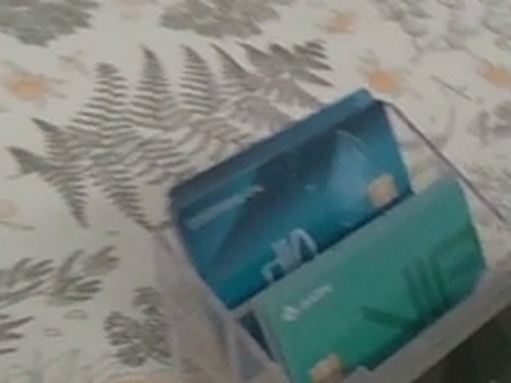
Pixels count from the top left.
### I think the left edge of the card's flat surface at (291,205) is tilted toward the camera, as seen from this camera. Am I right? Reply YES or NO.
YES

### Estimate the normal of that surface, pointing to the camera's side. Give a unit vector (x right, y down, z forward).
[0.58, -0.08, -0.81]

